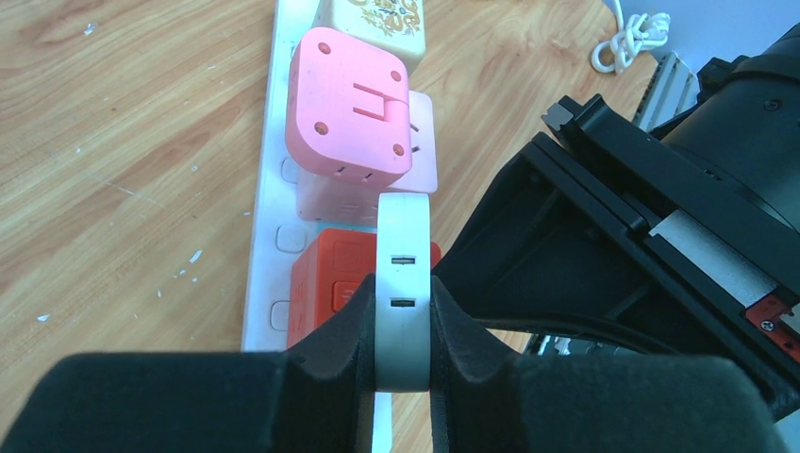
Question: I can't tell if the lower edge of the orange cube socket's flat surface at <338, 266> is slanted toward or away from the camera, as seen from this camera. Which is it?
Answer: Toward

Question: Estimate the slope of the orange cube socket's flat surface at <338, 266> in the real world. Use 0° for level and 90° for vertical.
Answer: 3 deg

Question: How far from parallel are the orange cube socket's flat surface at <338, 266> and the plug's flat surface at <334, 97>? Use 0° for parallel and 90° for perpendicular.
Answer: 3 deg

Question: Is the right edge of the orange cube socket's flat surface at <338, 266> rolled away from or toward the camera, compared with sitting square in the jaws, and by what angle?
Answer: Away by 28 deg

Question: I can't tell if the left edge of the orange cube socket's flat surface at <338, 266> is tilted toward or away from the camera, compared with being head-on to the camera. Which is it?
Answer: Toward

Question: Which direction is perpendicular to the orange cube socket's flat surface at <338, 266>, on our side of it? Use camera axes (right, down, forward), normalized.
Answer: [0.45, -0.28, -0.85]

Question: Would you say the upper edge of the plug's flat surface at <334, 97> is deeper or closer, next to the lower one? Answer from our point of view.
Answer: Deeper

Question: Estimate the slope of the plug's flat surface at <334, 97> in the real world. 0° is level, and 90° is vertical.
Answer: 5 deg

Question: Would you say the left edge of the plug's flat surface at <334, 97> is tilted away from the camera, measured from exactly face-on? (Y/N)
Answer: N

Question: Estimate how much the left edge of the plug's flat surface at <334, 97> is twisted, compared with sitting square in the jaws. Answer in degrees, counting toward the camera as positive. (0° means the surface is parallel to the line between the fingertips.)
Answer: 31

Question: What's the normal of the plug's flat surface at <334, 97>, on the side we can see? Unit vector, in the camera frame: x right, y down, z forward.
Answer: [0.49, -0.27, -0.83]

